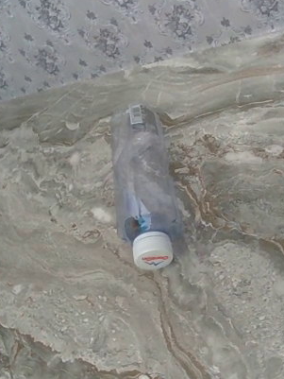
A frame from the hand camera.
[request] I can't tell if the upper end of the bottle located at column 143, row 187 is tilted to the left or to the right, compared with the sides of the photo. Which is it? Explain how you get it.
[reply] Ends: upper column 132, row 105; lower column 155, row 269
Result: Left
